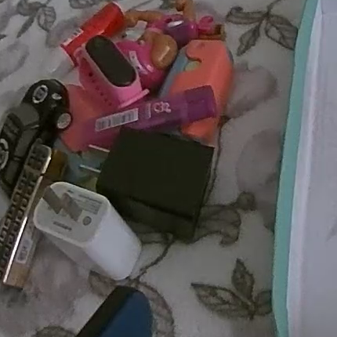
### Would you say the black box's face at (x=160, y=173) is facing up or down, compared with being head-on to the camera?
Up

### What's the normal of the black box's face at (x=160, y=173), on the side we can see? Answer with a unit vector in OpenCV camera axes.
(-0.08, -0.52, -0.85)

